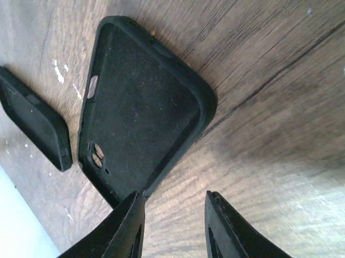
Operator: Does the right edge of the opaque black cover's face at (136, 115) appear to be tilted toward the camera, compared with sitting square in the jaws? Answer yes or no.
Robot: yes
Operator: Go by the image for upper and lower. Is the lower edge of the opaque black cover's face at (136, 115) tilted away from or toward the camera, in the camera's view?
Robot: away from the camera
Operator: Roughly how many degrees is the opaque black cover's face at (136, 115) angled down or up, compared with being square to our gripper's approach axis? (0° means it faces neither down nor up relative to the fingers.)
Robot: 5 degrees down
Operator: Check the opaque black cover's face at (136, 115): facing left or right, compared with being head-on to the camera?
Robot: left
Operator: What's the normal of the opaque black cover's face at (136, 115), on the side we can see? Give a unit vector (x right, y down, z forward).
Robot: (-0.60, 0.40, -0.69)
